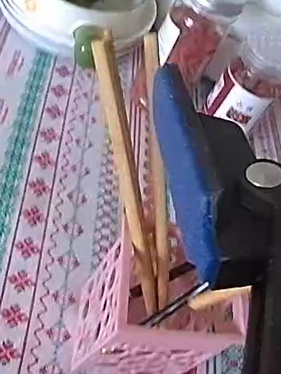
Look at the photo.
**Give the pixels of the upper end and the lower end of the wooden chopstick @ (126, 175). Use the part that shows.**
(100, 36) and (151, 312)

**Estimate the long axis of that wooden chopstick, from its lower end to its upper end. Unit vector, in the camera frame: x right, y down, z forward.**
x=-0.15, y=-0.85, z=-0.51

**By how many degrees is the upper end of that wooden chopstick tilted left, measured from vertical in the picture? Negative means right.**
11

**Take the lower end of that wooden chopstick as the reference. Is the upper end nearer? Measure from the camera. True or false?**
true

